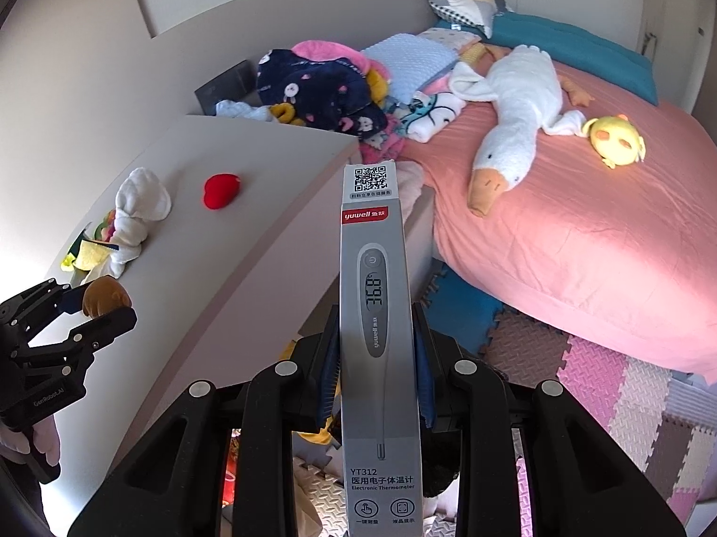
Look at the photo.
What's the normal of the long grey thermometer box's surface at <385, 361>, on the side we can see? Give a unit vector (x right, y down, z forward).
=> [-0.09, -0.41, -0.91]
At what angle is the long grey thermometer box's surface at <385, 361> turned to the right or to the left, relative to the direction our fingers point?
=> left by 3 degrees
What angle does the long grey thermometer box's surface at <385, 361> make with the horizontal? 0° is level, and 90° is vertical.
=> 8 degrees
